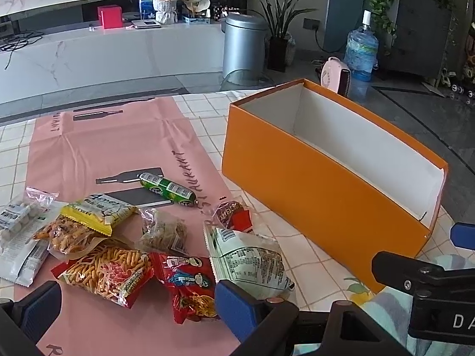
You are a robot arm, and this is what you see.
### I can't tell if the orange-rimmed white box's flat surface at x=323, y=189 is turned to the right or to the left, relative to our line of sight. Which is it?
Left.

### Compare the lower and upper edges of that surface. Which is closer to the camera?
Upper.

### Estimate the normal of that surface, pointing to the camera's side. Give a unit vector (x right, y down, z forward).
x=-0.65, y=0.38, z=-0.66

